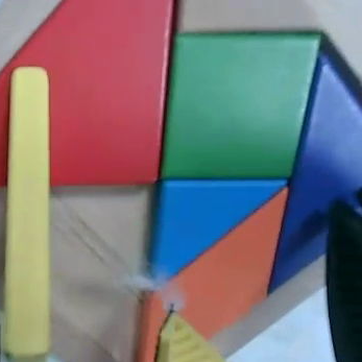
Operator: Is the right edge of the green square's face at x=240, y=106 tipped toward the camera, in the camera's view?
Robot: no
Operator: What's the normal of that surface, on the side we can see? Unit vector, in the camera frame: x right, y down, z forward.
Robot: (0.28, 0.24, -0.93)
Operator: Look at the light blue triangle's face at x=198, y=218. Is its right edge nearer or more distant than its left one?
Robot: more distant
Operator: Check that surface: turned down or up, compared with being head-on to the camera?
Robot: down
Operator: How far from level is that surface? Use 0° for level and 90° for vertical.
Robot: 2°
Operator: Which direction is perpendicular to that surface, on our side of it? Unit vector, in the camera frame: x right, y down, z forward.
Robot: (0.27, 0.26, -0.93)
